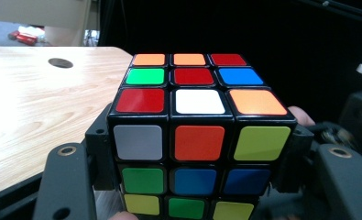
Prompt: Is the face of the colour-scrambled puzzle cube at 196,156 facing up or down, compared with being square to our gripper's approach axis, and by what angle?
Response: down by 12°

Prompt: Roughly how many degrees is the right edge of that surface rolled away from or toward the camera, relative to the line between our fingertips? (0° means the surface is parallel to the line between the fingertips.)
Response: toward by 2°

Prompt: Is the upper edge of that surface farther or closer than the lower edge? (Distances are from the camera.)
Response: closer

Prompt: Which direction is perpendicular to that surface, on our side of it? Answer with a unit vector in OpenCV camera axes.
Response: [0.02, 0.49, -0.87]

